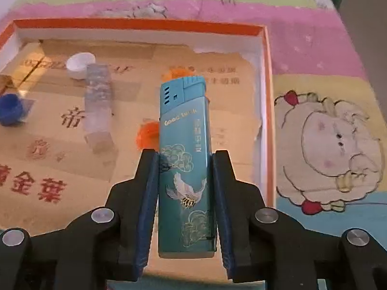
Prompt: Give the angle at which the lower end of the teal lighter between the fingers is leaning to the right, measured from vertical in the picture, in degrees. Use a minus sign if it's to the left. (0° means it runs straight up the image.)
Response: 2

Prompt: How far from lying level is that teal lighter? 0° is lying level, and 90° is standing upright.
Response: 8°

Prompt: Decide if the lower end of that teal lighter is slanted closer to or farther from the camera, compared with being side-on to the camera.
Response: closer

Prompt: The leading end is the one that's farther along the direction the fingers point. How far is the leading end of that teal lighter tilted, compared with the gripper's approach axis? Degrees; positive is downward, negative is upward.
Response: -38

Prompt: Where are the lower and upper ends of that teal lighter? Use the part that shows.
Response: (187, 259) and (182, 75)

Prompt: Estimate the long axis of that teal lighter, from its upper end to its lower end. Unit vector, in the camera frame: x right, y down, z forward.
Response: (0.04, 0.91, -0.41)

